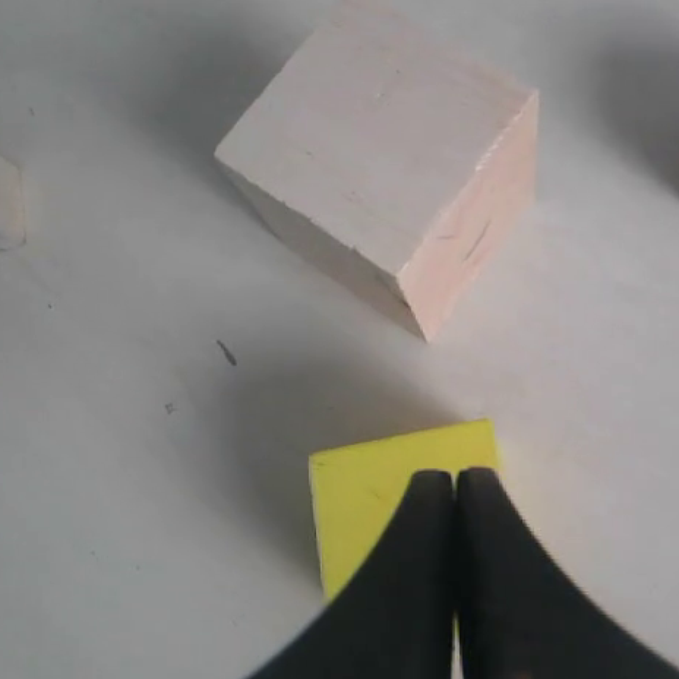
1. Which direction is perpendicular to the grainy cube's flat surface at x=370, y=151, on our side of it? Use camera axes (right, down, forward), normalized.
(-0.28, -0.26, -0.92)
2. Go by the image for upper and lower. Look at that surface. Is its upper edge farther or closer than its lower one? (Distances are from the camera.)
farther
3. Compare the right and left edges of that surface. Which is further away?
left
